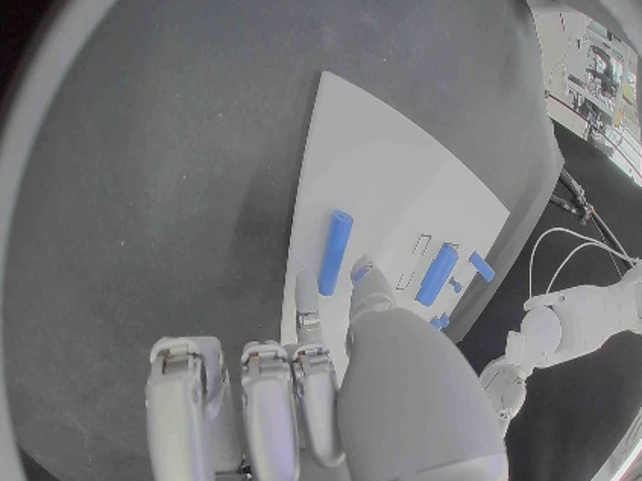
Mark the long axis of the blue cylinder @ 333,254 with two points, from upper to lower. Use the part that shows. 344,212 and 323,295
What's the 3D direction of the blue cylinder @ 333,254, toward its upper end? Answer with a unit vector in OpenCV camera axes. (0.22, -0.85, -0.48)
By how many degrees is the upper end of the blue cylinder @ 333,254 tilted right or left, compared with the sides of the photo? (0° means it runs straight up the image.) Right by 14°.
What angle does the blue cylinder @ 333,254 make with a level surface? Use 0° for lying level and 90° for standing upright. 2°.
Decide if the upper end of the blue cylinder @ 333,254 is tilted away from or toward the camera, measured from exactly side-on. Toward the camera.
